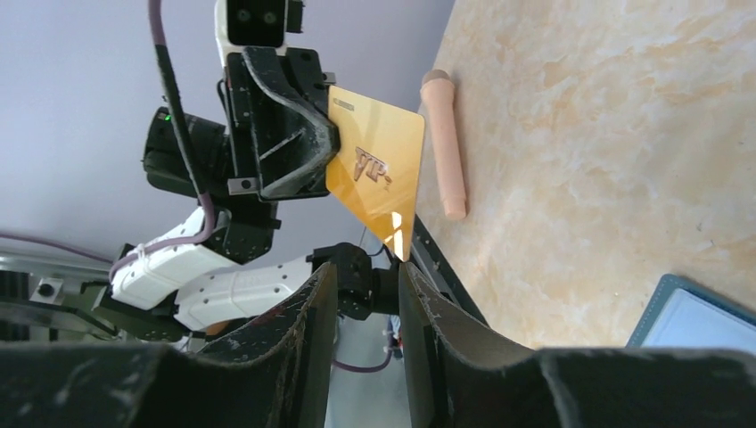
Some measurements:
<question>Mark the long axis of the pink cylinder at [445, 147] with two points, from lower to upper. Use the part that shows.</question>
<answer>[457, 220] and [433, 69]</answer>
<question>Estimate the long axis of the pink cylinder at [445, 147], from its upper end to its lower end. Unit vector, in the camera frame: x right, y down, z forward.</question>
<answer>(0.05, 0.89, -0.45)</answer>
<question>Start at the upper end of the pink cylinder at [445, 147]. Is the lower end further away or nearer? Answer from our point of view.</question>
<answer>Nearer</answer>
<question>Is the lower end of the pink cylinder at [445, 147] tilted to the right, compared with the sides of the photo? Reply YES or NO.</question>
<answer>YES</answer>
